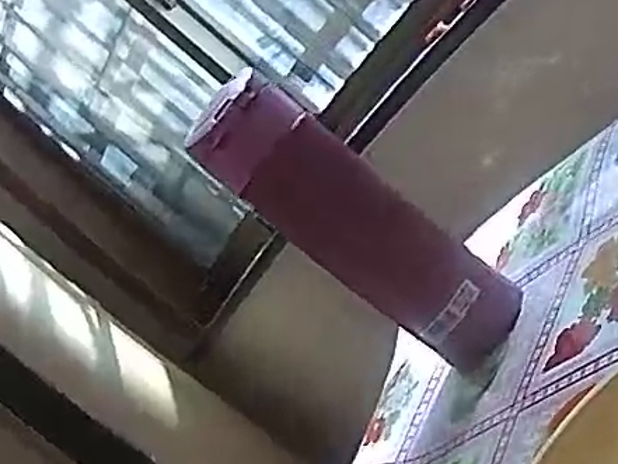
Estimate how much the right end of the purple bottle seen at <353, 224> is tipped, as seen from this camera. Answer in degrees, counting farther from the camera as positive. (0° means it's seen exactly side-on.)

5

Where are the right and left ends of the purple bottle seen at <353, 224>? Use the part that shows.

<499, 345> and <213, 100>

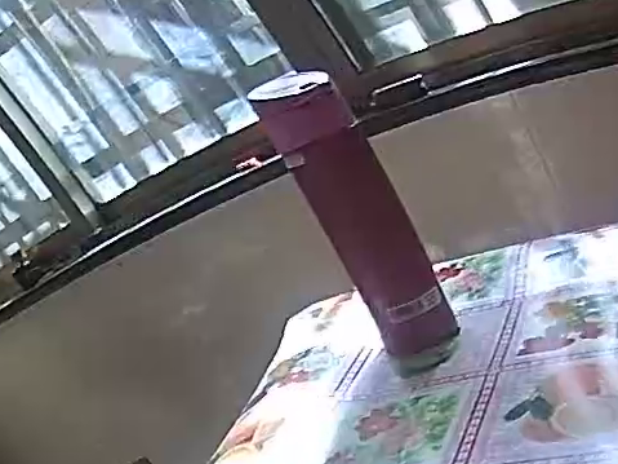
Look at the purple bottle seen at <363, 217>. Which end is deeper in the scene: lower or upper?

Lower.

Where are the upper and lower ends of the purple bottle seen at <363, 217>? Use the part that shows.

<281, 76> and <433, 364>

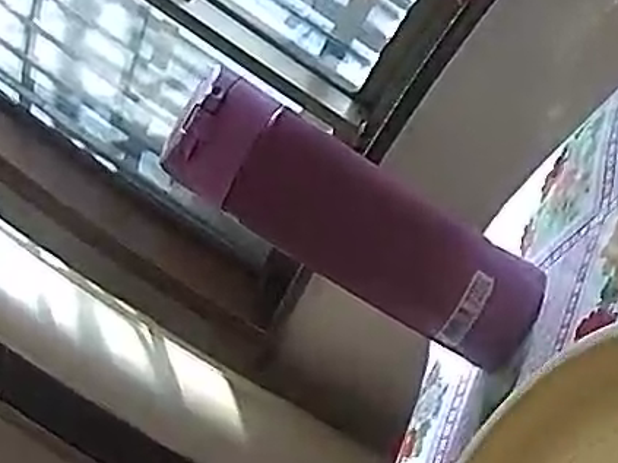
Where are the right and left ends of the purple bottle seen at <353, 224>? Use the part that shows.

<527, 333> and <185, 111>

